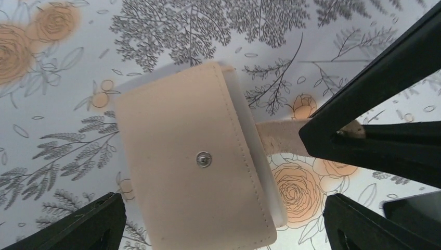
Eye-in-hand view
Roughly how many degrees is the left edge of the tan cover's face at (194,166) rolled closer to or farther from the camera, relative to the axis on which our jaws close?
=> 6 degrees farther from the camera
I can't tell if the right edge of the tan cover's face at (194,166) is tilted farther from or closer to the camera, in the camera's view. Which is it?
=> closer to the camera
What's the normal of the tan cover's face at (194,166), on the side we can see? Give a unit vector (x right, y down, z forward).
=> (-0.13, -0.12, -0.98)
